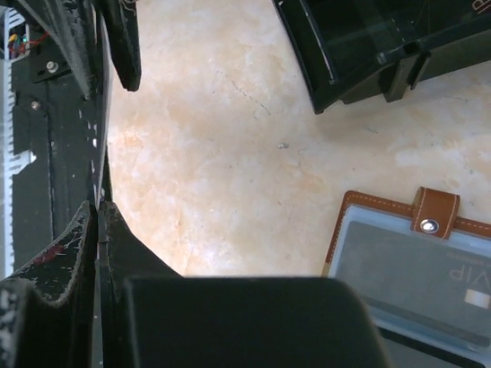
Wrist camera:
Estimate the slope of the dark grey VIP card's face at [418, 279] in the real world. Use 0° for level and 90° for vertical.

2 deg

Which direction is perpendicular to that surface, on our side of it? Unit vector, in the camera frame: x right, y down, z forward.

(-0.15, -0.19, -0.97)

